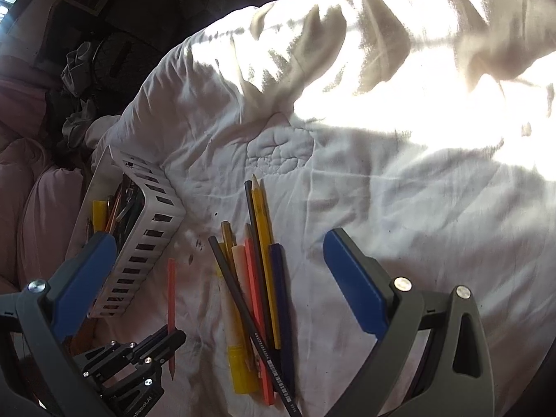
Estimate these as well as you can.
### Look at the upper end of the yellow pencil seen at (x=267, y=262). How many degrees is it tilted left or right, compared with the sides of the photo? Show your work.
Ends: upper (x=255, y=174); lower (x=277, y=349)
Result: 7° left

